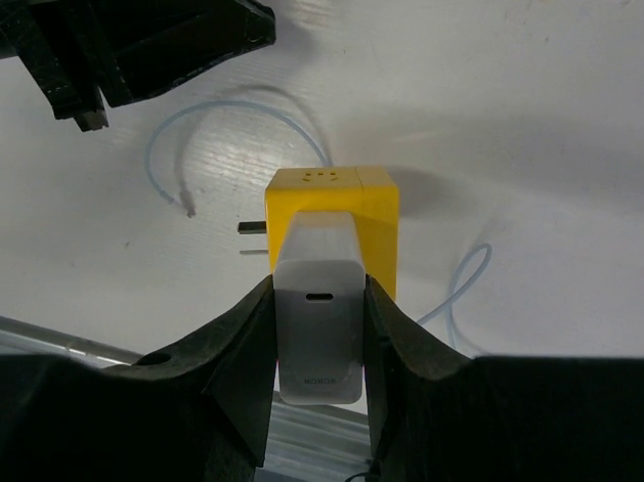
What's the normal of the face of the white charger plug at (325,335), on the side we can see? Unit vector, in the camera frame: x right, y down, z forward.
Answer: x=-0.01, y=0.32, z=-0.95
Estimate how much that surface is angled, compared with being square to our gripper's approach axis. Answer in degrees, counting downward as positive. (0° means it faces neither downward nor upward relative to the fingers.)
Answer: -32
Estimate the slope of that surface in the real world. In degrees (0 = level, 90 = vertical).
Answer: 9 degrees
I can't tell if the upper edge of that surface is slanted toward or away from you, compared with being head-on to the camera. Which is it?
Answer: toward me
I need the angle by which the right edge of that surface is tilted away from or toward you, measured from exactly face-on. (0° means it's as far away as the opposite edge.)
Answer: 0 degrees
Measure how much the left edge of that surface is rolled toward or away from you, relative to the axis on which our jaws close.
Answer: 2 degrees toward me
